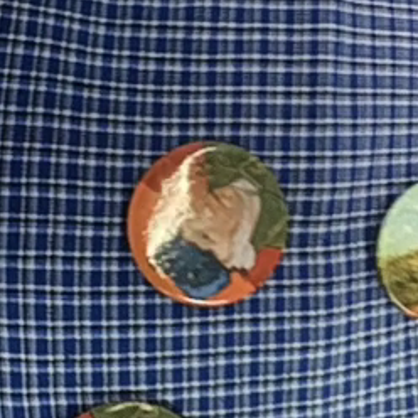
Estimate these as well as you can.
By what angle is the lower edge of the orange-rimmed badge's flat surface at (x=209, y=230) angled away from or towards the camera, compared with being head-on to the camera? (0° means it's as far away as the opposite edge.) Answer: away by 2°
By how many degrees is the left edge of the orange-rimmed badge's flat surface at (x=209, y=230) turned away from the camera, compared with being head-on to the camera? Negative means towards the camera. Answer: -14
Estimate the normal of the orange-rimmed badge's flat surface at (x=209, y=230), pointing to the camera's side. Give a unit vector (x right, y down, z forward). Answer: x=0.25, y=0.00, z=-0.97
